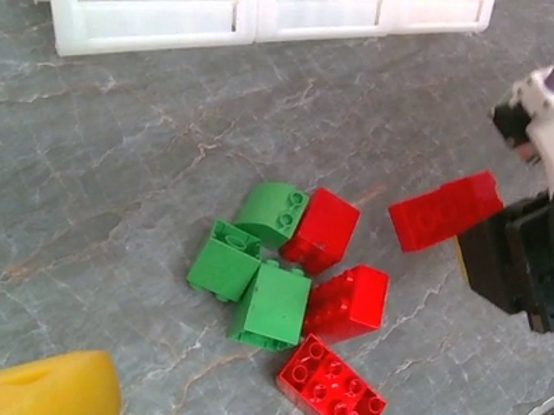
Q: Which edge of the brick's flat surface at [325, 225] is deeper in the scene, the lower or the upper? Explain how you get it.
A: Normal (right, down, forward): x=0.36, y=-0.35, z=-0.87
Result: The upper edge.
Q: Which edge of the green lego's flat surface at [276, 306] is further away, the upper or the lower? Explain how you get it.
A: Normal (right, down, forward): x=0.34, y=-0.33, z=-0.88
Result: The upper edge.
